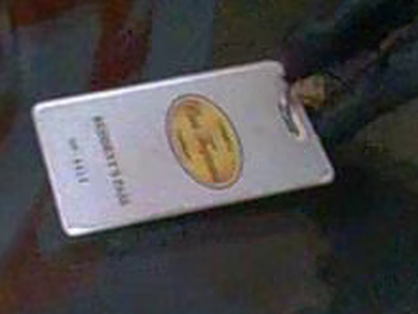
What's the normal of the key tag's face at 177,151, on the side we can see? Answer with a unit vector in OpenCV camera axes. (0.11, -0.56, -0.82)
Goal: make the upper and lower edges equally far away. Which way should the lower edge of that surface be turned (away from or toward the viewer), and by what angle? Turn it 35 degrees away from the viewer
